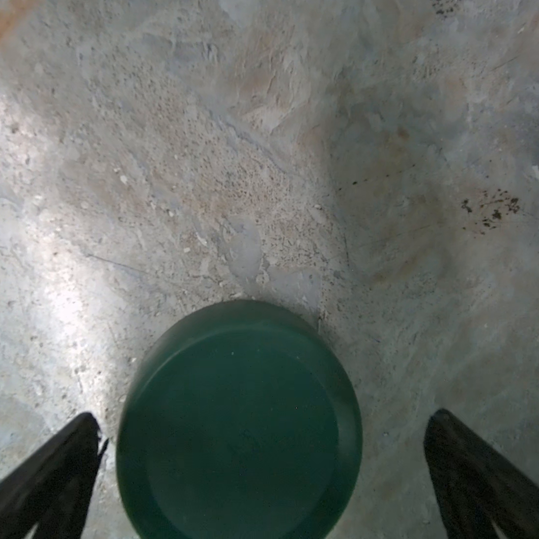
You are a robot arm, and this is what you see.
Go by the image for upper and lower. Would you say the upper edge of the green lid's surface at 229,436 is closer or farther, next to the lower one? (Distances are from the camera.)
Closer.
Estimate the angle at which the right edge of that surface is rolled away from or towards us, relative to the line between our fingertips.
8° away.
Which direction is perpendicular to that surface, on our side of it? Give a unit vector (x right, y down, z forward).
(0.17, 0.15, -0.97)
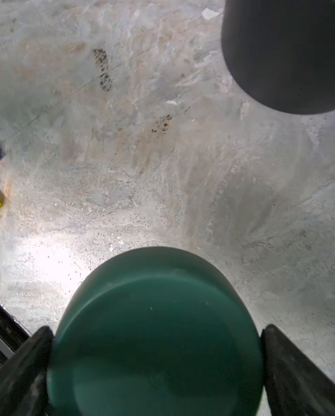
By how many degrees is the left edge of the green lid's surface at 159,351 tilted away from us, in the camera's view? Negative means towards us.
-3
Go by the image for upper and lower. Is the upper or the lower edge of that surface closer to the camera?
Upper.
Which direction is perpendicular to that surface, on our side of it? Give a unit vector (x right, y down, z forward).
(0.08, 0.12, -0.99)
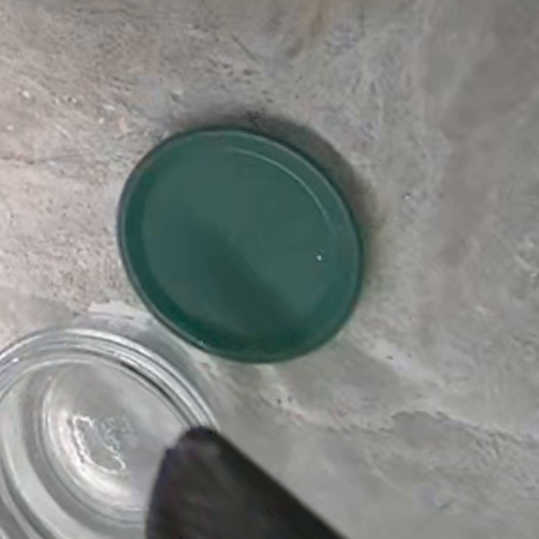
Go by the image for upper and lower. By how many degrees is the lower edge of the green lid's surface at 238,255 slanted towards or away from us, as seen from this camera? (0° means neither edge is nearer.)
2° away.
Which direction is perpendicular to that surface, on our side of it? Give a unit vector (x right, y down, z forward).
(0.03, 0.04, -1.00)
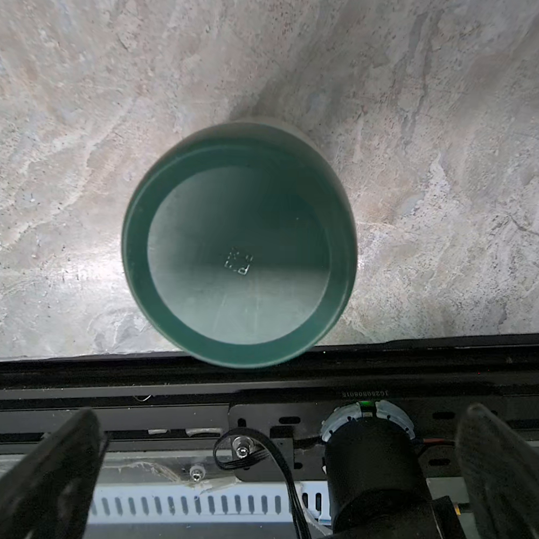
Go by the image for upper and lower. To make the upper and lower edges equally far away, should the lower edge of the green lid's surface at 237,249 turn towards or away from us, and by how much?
Turn it 19° towards us.
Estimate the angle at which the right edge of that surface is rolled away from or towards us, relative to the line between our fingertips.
0°.
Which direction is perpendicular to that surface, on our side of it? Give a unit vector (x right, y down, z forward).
(-0.02, 0.37, -0.93)
